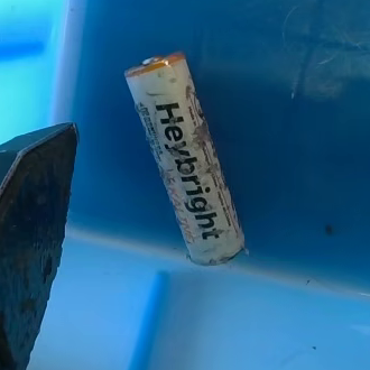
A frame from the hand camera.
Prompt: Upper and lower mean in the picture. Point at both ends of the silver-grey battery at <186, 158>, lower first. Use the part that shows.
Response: <223, 262> and <151, 58>

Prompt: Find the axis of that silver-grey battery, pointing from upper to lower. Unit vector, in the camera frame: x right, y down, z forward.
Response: [0.33, 0.90, 0.29]

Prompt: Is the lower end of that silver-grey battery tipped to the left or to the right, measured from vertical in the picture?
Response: right

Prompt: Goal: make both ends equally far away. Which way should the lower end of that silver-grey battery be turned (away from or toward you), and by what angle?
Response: turn it toward me by 15 degrees

